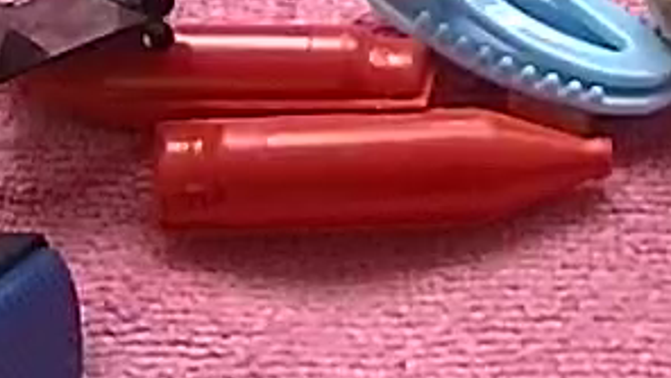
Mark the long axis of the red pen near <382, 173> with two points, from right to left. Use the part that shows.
<611, 157> and <153, 186>
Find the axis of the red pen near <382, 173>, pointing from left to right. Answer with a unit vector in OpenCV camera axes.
x=1.00, y=-0.07, z=-0.06
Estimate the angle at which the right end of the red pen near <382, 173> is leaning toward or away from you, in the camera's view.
toward by 2°
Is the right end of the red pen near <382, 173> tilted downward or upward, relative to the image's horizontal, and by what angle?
up by 4°
